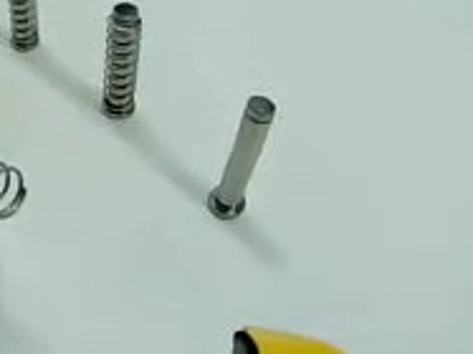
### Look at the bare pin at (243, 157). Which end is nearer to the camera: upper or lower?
Upper.

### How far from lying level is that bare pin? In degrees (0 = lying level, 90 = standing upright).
90 deg.

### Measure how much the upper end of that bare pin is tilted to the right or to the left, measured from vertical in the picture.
20 deg right.

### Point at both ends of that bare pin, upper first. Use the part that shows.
(265, 96) and (220, 217)

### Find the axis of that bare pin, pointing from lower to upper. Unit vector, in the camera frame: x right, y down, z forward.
[0.24, -0.62, -0.74]

